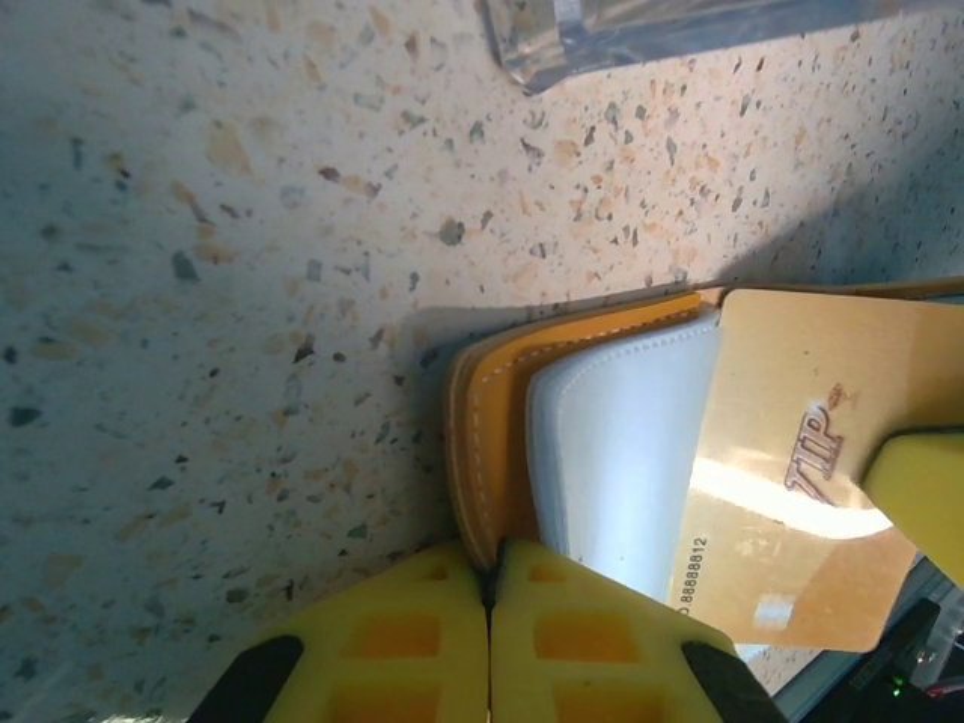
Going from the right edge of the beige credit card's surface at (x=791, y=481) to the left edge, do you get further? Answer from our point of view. No
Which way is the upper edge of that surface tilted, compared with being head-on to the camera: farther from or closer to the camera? Closer
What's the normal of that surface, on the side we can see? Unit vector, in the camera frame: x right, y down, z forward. [0.11, 0.31, -0.95]
